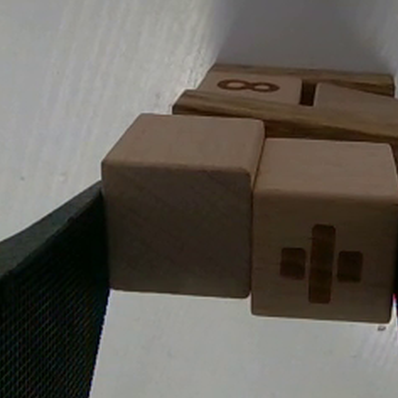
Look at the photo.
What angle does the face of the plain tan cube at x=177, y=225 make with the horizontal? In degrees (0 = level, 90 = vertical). 2 degrees.
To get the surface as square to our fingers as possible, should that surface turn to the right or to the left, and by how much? Turn it to the right by 4 degrees.
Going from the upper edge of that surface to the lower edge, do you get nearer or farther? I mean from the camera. Farther.
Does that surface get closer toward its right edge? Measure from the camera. Yes.
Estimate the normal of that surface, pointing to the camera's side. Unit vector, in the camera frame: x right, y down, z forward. (-0.18, 0.41, -0.89)
